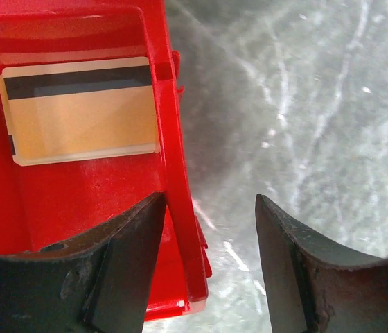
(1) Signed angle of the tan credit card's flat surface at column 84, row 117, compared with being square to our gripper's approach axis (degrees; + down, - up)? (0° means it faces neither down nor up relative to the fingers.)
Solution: -31
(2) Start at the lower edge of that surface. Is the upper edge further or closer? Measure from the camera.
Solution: Closer
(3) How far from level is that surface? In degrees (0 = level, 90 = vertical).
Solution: 12°
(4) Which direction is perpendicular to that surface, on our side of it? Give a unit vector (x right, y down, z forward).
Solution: x=0.12, y=0.31, z=-0.94
